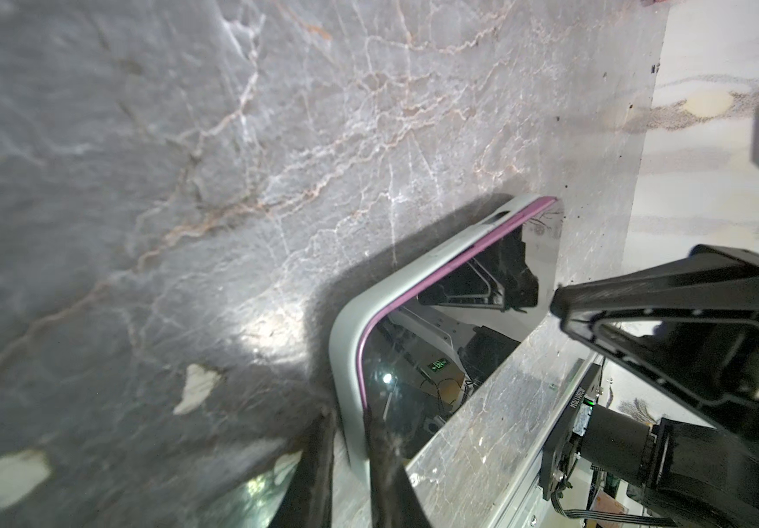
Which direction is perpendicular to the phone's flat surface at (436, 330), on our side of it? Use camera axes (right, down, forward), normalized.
[0.68, 0.18, -0.71]
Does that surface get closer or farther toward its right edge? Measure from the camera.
Farther.
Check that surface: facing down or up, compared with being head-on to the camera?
Down.
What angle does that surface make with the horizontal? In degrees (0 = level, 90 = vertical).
4 degrees.
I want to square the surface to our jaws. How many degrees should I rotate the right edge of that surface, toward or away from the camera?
Turn it toward the camera by 36 degrees.
